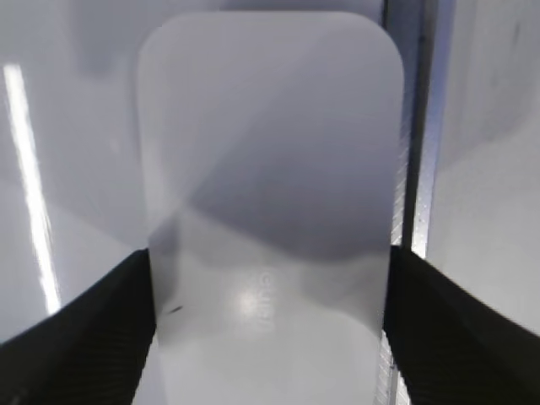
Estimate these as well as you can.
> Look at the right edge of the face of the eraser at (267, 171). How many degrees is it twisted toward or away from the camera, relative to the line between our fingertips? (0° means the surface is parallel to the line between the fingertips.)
Toward by 2°
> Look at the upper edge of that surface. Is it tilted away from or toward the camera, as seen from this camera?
Toward
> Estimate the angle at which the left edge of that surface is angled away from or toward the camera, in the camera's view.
Away by 1°
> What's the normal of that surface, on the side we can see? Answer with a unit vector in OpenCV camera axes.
x=-0.01, y=0.30, z=-0.96
